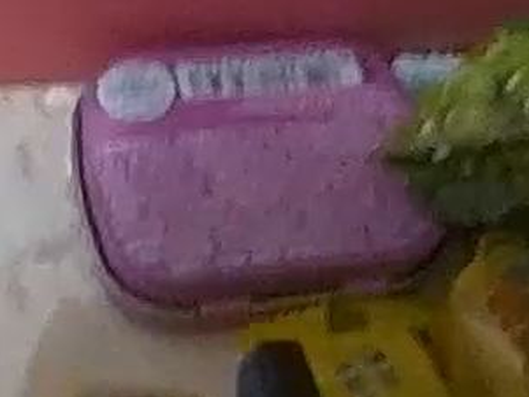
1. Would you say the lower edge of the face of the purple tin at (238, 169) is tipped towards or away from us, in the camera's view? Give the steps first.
Normal (right, down, forward): (0.16, -0.54, -0.82)
Result: towards us
